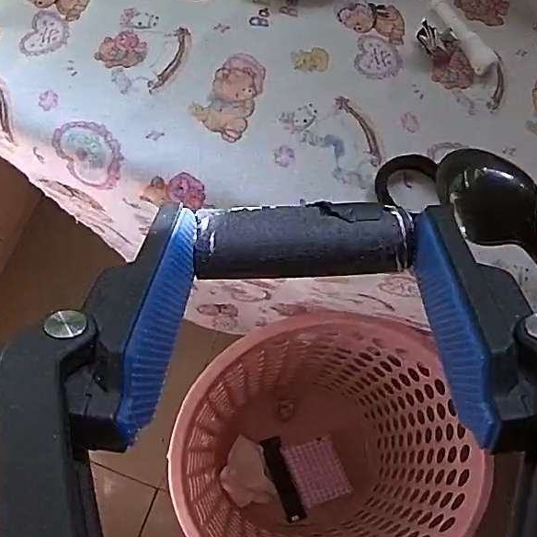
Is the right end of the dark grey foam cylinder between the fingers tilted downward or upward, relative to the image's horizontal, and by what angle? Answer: upward by 4 deg
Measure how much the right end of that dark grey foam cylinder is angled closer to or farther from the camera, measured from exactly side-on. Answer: closer to the camera by 1 deg
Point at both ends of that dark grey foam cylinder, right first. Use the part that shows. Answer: x=415, y=234 and x=193, y=247
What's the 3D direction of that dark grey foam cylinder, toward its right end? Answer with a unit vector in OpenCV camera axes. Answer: x=1.00, y=-0.05, z=-0.08
